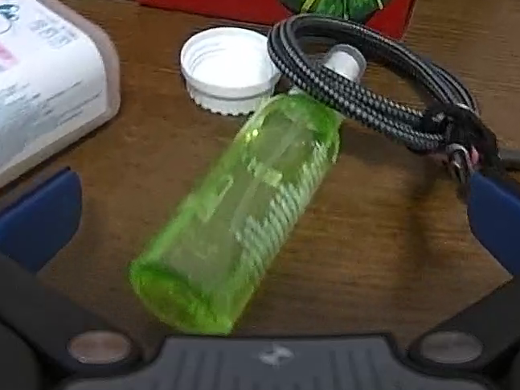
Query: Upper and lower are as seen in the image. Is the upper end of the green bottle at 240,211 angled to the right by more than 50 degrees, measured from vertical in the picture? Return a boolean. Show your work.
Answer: Ends: upper 316,98; lower 163,321
Result: false
